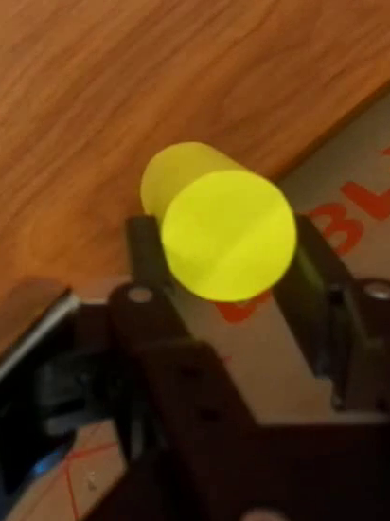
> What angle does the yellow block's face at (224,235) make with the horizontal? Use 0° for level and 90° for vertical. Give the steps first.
Normal (right, down, forward): x=0.09, y=0.25, z=-0.97
Up: x=0.18, y=0.34, z=-0.92
Result: 8°.
